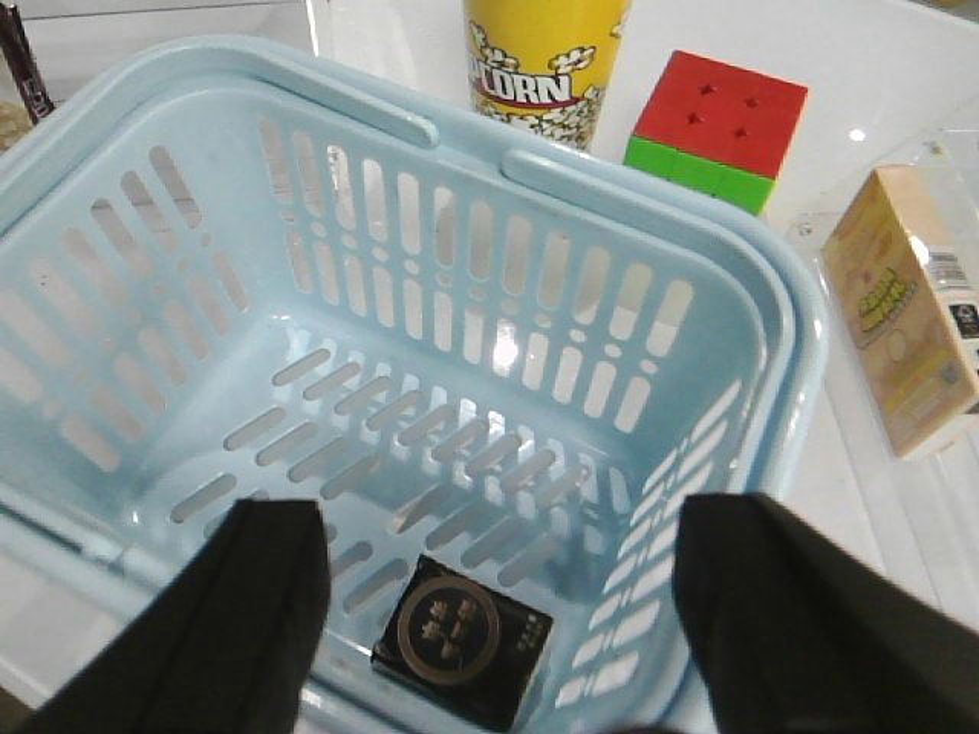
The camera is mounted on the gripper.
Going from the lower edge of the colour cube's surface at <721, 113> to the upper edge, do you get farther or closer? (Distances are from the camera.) farther
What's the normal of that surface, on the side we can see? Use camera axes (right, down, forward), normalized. x=0.04, y=-0.49, z=-0.87
